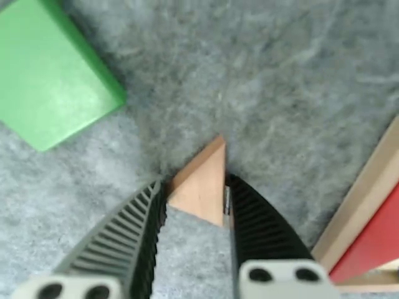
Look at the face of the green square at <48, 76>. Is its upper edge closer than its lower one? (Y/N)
Y
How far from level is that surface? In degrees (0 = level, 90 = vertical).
1°
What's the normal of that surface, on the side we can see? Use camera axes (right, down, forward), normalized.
(0.06, 0.59, -0.81)
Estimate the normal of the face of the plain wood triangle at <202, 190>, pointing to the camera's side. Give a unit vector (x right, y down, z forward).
(-0.04, 0.59, -0.81)
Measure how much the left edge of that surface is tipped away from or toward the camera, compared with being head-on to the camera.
2° away from the camera
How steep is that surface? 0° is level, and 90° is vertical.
5°
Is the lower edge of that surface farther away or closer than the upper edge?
Farther away
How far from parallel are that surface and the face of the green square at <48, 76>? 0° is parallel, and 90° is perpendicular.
5°
